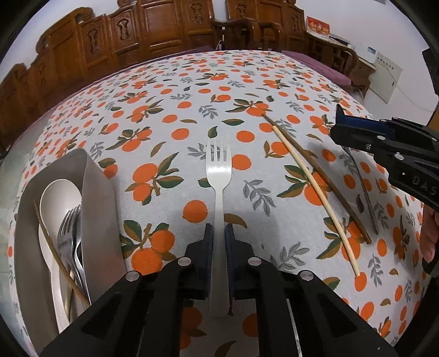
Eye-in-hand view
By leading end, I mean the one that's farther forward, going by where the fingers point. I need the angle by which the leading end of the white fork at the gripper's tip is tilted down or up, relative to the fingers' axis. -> 42° up
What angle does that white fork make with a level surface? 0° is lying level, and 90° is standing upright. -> 1°
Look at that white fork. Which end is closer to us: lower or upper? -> lower
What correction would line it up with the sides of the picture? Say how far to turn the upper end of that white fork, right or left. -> 0°
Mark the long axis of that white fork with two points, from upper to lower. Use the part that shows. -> 219,139 and 219,316
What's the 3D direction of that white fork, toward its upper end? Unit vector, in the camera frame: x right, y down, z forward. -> [0.00, -0.82, 0.57]
